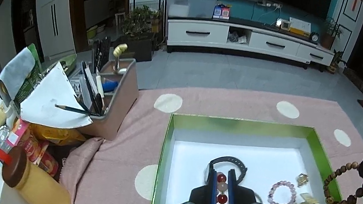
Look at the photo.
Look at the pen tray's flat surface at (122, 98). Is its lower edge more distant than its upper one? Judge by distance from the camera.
Yes.
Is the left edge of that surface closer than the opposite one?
Yes.
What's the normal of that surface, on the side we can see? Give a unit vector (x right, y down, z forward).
[0.98, 0.15, -0.14]
